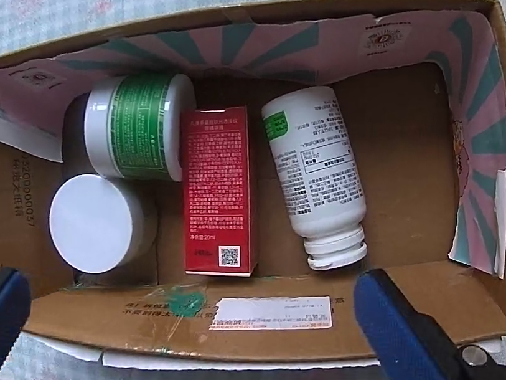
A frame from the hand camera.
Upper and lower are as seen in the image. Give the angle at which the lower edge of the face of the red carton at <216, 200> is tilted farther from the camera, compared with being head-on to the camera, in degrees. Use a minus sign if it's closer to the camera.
4

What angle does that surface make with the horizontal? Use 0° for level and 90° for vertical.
2 degrees.

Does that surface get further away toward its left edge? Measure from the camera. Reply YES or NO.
YES

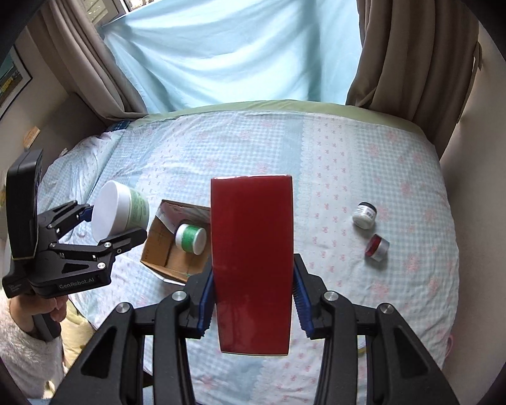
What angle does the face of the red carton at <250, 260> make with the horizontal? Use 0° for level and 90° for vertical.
21 degrees.

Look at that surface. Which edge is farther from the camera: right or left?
Left.

